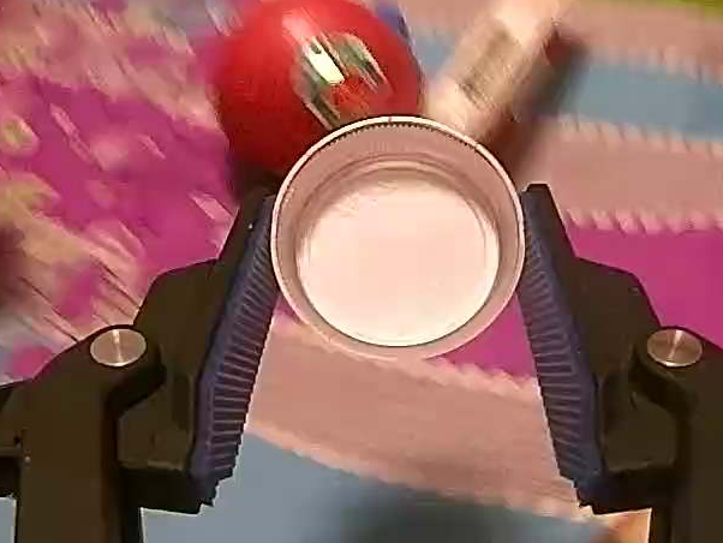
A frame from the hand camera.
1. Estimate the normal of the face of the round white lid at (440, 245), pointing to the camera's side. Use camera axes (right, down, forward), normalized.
x=0.02, y=-0.25, z=-0.97
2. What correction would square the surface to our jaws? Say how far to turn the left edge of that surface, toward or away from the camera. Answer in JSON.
{"turn": "away", "degrees": 3}
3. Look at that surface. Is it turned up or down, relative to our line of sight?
up
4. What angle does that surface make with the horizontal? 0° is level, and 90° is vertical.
20°
